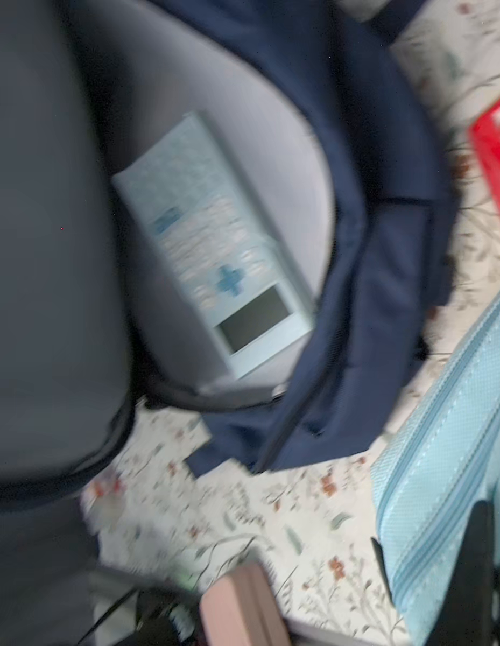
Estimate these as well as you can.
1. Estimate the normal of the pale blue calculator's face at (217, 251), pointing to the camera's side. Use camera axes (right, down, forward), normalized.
[-0.70, 0.20, -0.69]
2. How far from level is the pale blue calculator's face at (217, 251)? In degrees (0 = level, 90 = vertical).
19 deg.
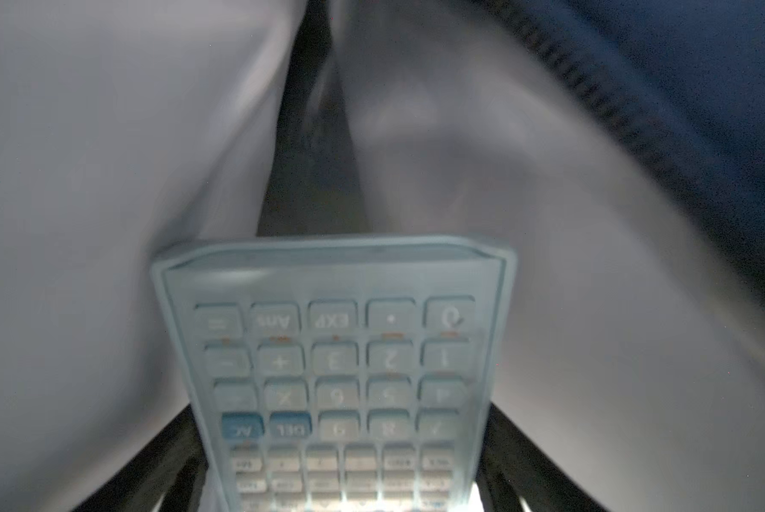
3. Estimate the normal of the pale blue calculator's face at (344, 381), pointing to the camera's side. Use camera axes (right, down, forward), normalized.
[0.11, 0.29, -0.95]
